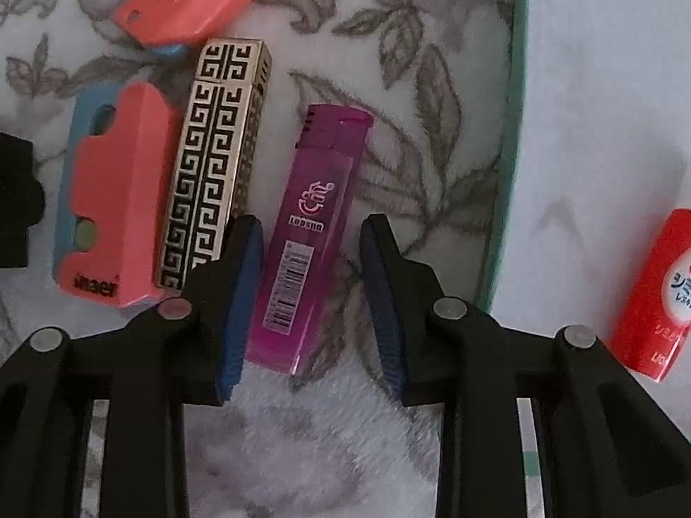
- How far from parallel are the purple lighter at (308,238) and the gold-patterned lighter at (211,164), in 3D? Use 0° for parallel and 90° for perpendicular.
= 4 deg
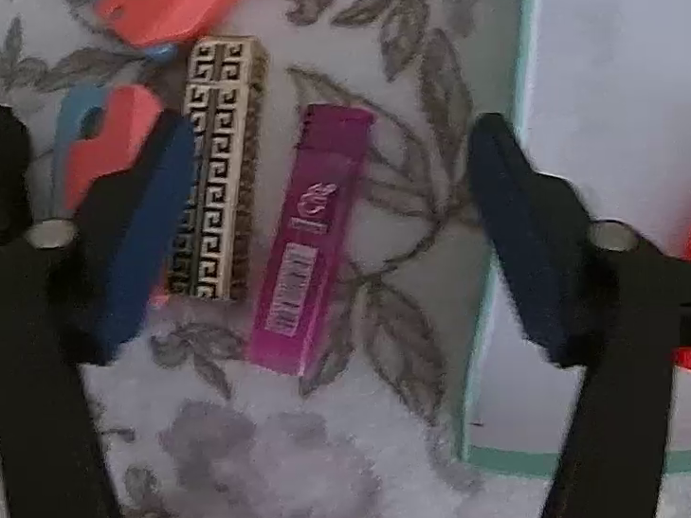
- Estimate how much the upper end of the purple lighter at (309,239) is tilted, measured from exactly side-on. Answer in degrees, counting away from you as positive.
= 0
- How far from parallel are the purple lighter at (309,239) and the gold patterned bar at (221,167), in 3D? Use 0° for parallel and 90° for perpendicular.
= 9 deg
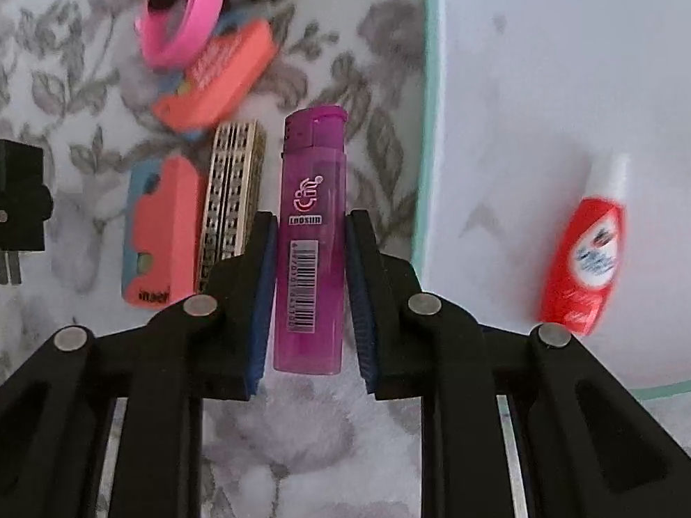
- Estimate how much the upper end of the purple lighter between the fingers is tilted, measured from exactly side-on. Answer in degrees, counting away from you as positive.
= 5
